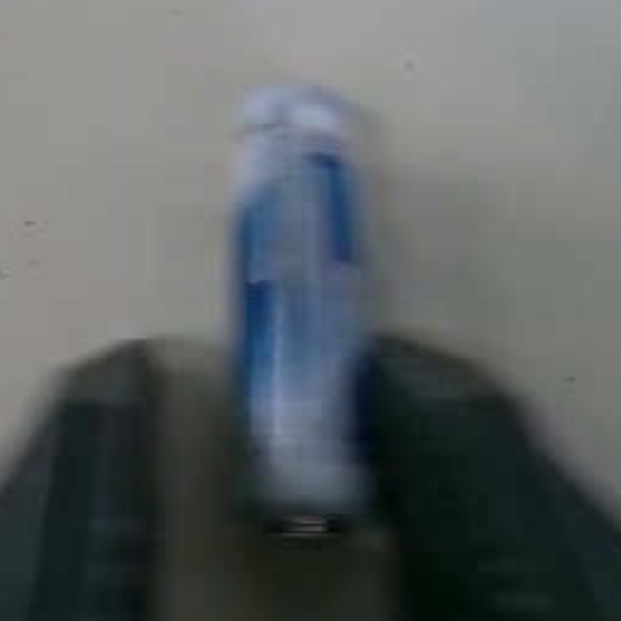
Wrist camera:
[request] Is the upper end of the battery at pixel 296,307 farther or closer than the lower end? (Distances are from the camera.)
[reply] Farther
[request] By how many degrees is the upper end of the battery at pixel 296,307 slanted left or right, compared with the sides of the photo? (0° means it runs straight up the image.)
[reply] Left by 2°
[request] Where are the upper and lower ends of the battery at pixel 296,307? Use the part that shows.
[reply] 287,83 and 304,532
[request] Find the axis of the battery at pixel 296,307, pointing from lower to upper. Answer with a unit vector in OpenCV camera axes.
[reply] (-0.04, -0.85, 0.53)
